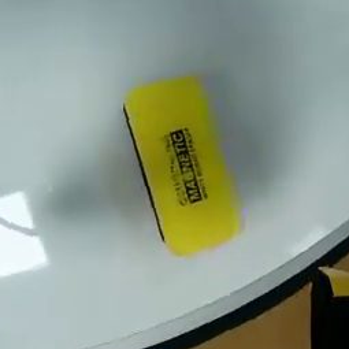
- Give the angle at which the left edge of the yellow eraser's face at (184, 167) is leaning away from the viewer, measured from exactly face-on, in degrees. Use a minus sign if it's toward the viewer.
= -17
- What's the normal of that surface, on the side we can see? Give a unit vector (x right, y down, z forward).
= x=0.27, y=0.05, z=-0.96
